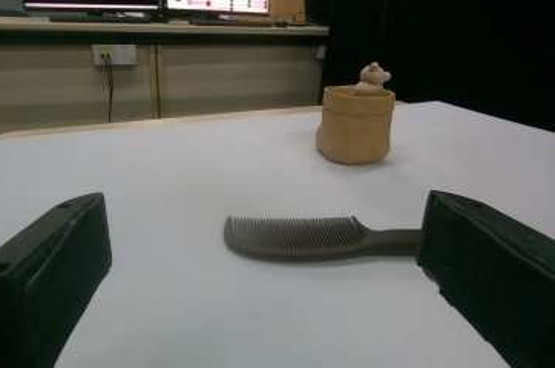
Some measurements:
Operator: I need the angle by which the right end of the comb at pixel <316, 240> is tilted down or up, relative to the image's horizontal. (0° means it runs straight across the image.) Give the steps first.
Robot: Ends: right <421, 244>; left <224, 236>
Result: 2° down.
